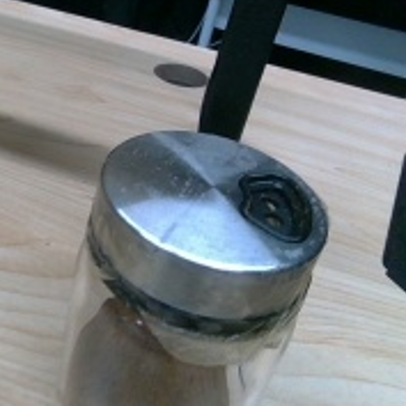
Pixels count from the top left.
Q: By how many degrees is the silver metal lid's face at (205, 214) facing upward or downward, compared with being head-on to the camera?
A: upward by 50°
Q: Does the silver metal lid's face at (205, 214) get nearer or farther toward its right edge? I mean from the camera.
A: farther
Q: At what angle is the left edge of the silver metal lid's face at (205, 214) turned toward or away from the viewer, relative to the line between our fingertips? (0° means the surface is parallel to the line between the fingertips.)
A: toward the viewer by 9°
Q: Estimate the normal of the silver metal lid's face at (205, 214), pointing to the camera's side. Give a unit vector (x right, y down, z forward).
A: [0.29, -0.75, -0.60]
